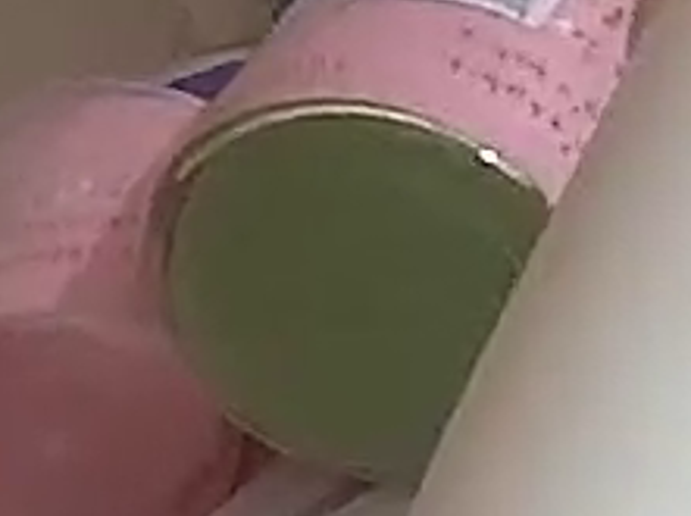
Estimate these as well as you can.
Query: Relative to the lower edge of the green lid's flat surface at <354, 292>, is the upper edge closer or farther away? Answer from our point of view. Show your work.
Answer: Normal (right, down, forward): [-0.35, 0.50, -0.79]
Result: Closer
